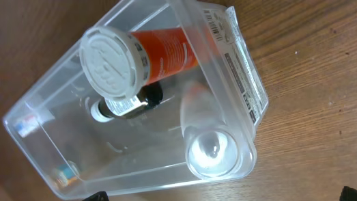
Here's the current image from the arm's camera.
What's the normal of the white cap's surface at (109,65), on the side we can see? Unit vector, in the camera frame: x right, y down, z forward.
x=-0.47, y=0.30, z=-0.83
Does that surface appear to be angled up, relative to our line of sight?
No
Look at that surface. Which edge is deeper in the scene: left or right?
Left
